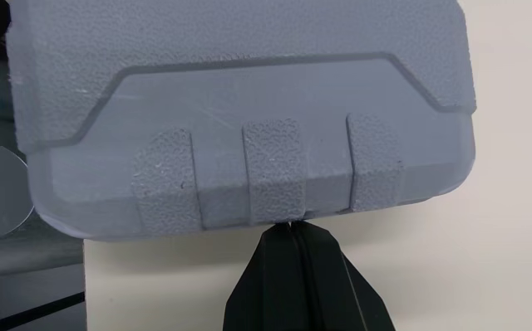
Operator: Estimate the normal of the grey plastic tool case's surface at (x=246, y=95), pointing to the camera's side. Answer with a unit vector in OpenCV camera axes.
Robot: (0.10, -0.15, -0.98)
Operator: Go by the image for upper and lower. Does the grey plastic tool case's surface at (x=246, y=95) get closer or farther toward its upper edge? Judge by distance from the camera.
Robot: Farther
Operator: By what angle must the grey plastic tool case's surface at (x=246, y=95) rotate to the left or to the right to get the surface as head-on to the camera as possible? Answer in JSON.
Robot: {"turn": "left", "degrees": 3}
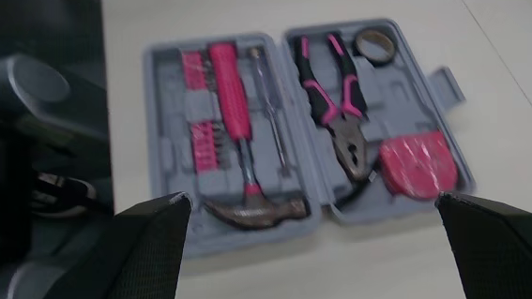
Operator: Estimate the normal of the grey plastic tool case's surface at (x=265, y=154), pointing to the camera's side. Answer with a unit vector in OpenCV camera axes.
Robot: (-0.01, -0.54, -0.84)
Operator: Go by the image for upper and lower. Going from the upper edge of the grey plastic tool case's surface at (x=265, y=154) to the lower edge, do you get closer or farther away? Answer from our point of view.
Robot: Closer
